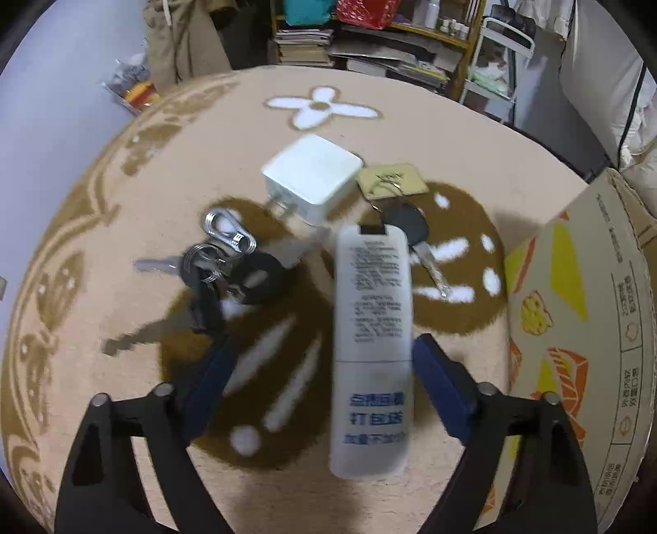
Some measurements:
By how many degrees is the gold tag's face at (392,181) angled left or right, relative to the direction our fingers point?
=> 1° right
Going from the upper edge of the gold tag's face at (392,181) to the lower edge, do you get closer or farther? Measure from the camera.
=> closer
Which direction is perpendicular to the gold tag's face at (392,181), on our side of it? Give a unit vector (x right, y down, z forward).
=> (0.05, -0.42, -0.91)
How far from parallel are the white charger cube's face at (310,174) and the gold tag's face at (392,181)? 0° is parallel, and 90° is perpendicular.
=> 3°
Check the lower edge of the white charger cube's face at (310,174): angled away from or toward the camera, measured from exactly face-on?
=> toward the camera
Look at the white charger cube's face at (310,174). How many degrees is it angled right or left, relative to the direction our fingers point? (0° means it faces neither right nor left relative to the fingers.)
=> 3° right
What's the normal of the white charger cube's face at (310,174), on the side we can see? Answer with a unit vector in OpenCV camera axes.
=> (0.07, -0.38, -0.92)
